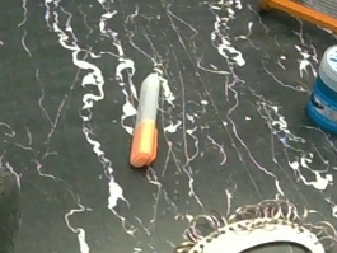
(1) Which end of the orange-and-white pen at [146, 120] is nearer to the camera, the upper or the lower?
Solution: the lower end
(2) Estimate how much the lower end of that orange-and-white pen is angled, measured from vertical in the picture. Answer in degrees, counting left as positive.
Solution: 5
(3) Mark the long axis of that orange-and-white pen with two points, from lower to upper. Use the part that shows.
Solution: [142, 168] and [150, 72]
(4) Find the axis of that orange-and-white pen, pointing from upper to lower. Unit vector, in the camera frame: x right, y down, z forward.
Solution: (-0.03, 0.68, -0.74)
